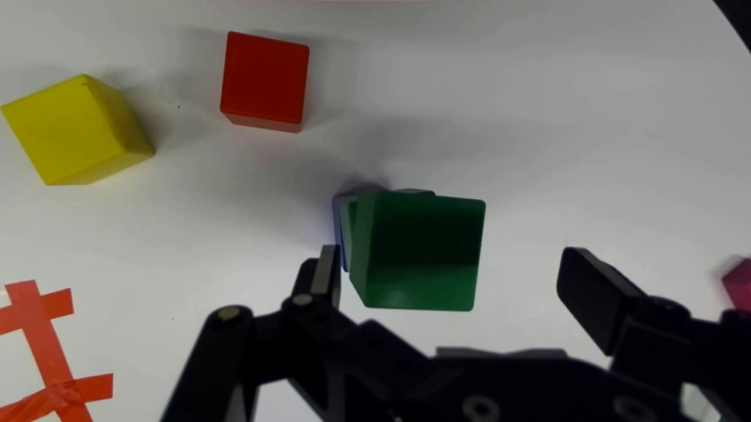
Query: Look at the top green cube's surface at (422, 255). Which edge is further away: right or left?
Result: the right edge
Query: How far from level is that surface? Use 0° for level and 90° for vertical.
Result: 4 degrees
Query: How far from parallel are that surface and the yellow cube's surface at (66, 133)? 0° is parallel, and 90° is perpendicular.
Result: 3 degrees
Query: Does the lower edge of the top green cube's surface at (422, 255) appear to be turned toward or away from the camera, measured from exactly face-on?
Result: away from the camera
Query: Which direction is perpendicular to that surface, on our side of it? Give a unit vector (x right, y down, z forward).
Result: x=0.15, y=0.12, z=-0.98
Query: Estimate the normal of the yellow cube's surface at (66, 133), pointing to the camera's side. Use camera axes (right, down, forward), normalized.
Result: x=0.20, y=0.08, z=-0.98
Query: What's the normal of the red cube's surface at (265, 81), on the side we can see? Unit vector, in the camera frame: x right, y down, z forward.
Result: x=0.21, y=0.09, z=-0.97
